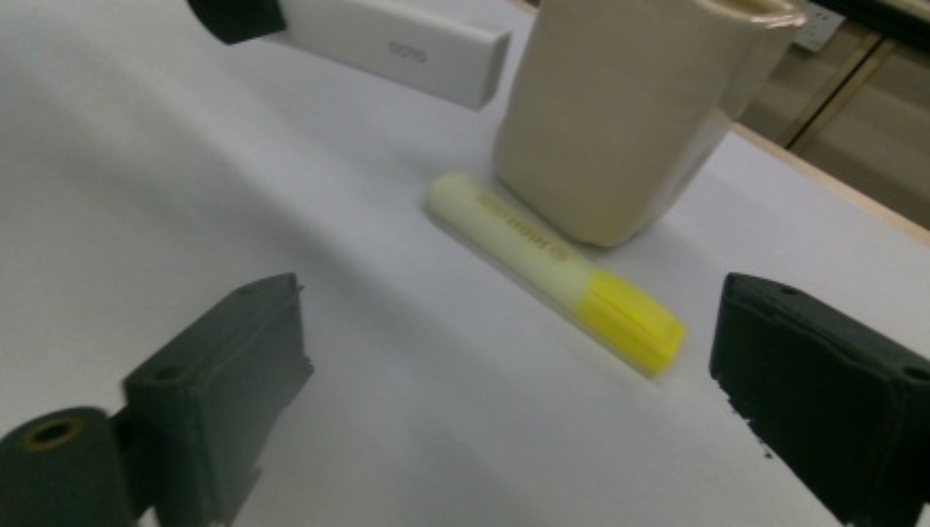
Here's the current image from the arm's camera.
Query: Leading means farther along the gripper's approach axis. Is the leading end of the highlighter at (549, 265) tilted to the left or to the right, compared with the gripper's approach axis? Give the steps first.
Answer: Ends: left (430, 184); right (679, 355)
Axis, right to left (right, down, forward): (-0.78, -0.57, 0.27)
Fingers: (-0.01, -0.31, 0.95)
Result: left
